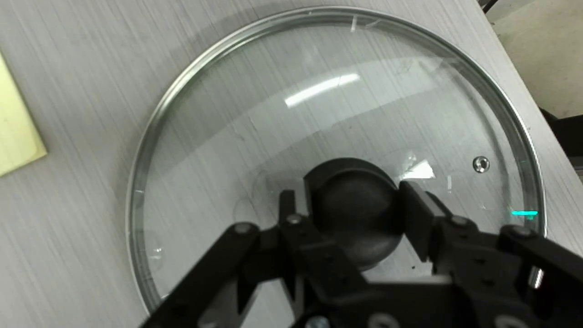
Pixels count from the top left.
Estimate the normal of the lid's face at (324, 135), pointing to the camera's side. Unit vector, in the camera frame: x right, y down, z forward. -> [0.02, -0.05, -1.00]
